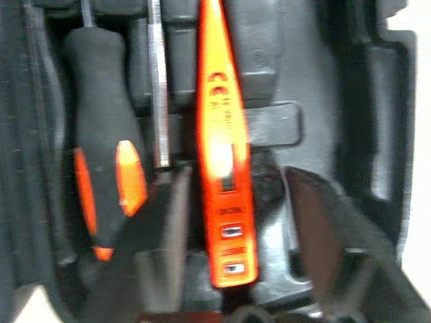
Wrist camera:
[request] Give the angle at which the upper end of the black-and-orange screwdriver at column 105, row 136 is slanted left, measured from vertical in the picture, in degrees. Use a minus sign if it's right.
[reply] 6
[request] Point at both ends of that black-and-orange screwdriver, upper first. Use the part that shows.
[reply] column 92, row 0 and column 117, row 258
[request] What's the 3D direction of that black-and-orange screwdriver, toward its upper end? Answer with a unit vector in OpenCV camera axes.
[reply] (-0.08, -1.00, -0.05)
